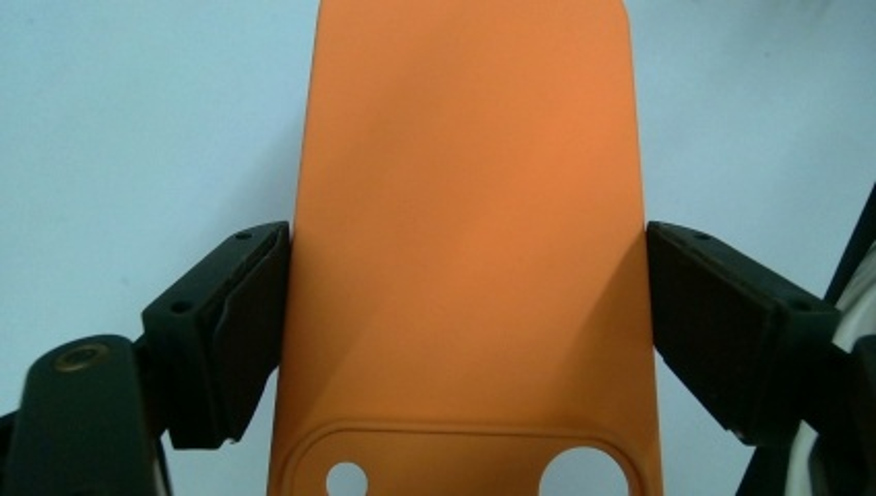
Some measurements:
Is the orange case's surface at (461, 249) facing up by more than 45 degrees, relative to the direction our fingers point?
No.
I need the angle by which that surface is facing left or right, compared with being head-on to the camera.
Right by 4 degrees.
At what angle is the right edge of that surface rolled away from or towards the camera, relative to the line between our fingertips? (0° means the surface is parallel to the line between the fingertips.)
Away from the camera by 1 degree.
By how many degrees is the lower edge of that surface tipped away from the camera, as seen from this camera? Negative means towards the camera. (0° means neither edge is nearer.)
-11
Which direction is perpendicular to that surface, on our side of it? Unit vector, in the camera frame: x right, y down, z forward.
[0.02, -0.19, -0.98]
